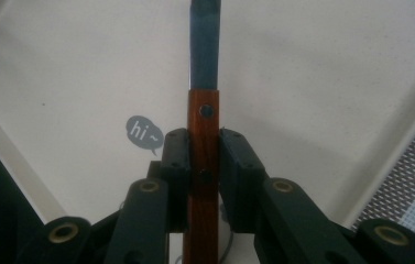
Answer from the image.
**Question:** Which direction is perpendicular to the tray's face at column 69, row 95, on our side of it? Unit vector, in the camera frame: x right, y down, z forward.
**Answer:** x=-0.27, y=-0.25, z=-0.93

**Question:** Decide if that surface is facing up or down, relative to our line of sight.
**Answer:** up

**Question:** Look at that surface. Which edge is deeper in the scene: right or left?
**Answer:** the left edge

